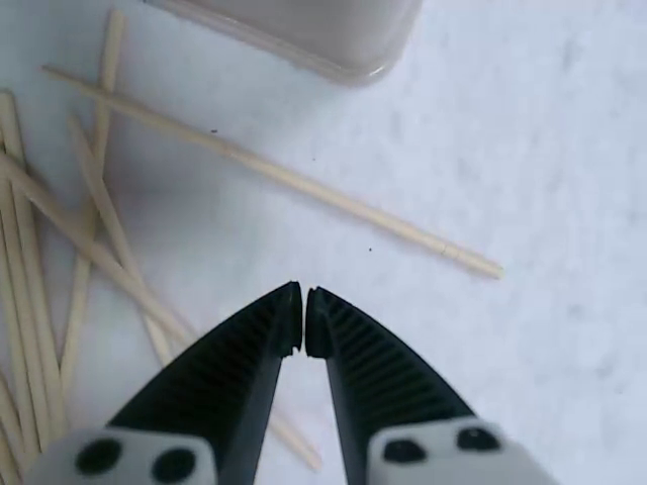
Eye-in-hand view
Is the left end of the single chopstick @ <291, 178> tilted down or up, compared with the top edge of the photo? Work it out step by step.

Ends: left <43, 68>; right <504, 273>
Result: Up.

